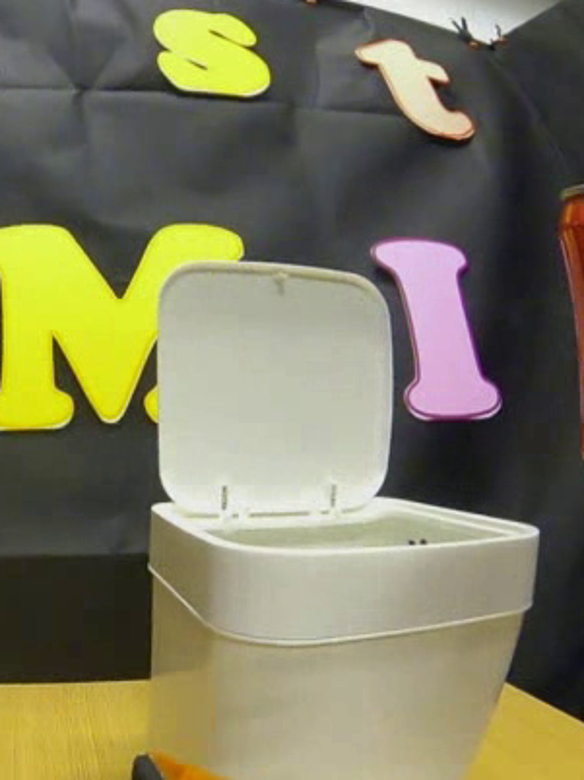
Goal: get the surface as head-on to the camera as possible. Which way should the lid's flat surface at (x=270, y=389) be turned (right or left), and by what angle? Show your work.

Normal (right, down, forward): [0.40, -0.06, -0.91]
Result: Turn it left by 22°.

